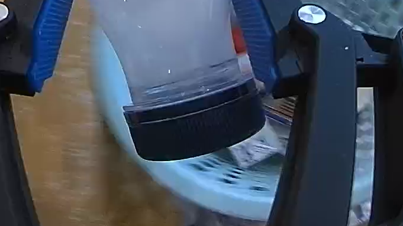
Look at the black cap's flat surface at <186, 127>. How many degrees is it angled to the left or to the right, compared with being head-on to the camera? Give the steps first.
Normal (right, down, forward): (-0.05, 0.37, -0.93)
Result: 6 degrees to the left.
